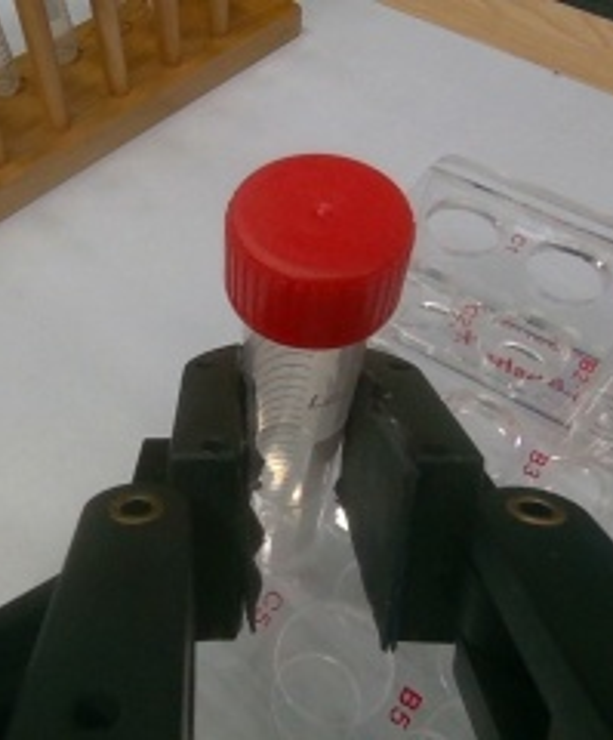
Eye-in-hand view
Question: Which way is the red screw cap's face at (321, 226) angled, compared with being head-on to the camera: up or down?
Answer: Up.

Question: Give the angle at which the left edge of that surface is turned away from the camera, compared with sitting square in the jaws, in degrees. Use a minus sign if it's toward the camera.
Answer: 1

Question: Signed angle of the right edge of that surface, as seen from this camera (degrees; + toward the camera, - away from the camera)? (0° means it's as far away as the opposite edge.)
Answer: -8

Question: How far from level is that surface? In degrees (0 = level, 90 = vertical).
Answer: 5°.

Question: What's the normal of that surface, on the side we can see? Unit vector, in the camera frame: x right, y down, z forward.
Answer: [0.09, -0.49, -0.87]

